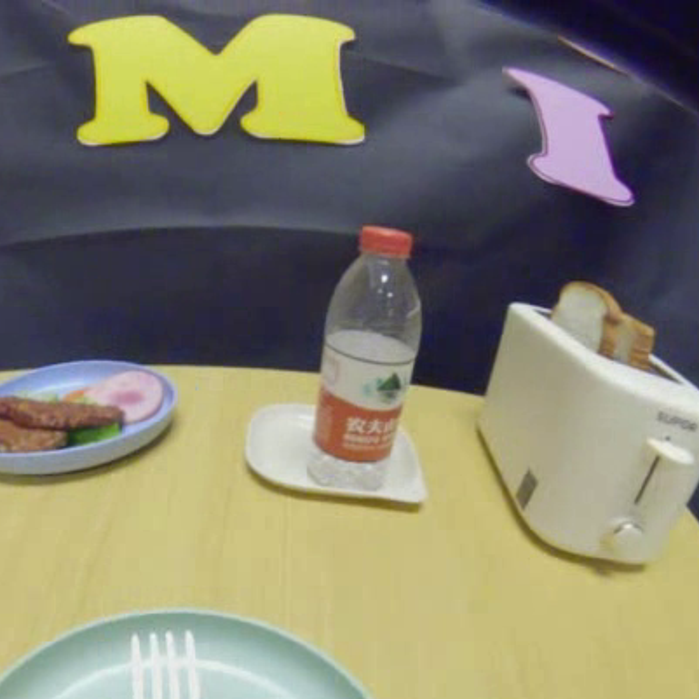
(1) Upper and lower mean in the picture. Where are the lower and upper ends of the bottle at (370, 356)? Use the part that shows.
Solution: (343, 489) and (387, 227)
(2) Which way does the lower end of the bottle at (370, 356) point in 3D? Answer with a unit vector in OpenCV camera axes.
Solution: (-0.15, 0.96, 0.24)
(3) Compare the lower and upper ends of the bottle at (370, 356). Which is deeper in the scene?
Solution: Lower
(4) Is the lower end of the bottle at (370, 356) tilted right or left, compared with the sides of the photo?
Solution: Left
